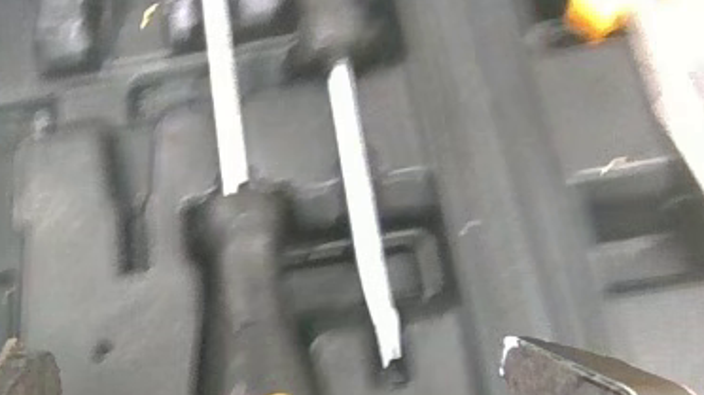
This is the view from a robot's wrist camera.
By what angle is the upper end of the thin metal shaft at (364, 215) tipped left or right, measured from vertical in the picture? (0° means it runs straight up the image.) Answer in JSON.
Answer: {"direction": "left", "degrees": 10}
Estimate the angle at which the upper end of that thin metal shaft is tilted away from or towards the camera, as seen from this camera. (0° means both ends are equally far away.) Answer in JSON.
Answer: {"direction": "away", "degrees": 26}
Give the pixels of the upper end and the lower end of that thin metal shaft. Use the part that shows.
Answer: (335, 61) and (392, 366)
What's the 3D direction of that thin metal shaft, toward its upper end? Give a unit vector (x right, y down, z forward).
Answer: x=-0.16, y=-0.88, z=0.44
